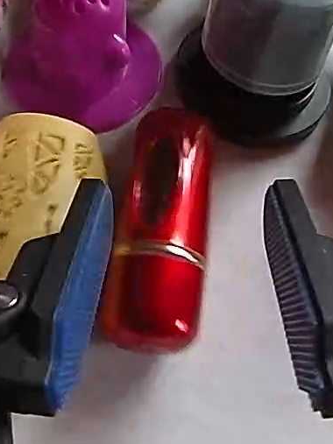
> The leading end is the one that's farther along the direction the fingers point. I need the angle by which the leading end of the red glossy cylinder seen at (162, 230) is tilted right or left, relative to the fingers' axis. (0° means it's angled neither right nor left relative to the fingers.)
8 deg right
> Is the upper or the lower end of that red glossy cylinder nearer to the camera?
Lower
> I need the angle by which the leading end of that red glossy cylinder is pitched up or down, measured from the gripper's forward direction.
31 deg up
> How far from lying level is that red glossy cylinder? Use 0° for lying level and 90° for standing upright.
1 deg
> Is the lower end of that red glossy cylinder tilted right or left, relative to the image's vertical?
Left
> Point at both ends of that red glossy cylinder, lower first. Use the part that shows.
(144, 351) and (180, 108)
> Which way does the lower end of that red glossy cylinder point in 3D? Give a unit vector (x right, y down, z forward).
x=-0.13, y=0.90, z=-0.42
